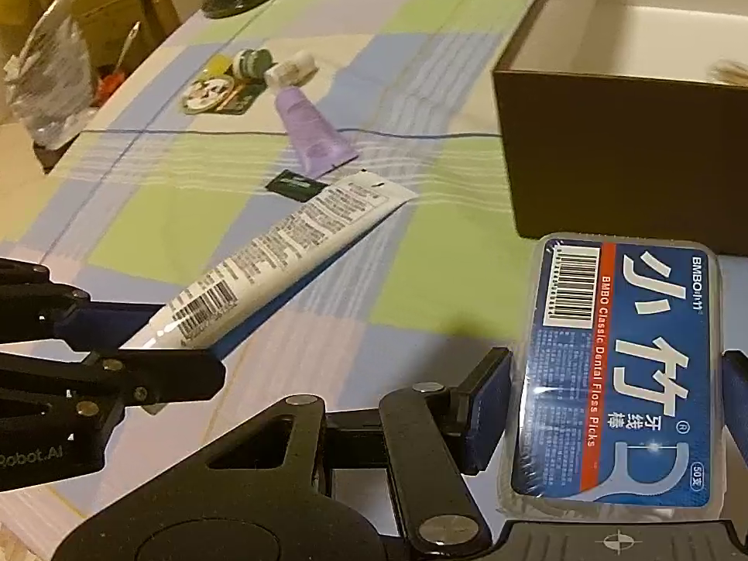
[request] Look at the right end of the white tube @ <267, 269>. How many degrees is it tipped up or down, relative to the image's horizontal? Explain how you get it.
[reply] Ends: right <401, 174>; left <141, 370>
Result: 37 deg up.
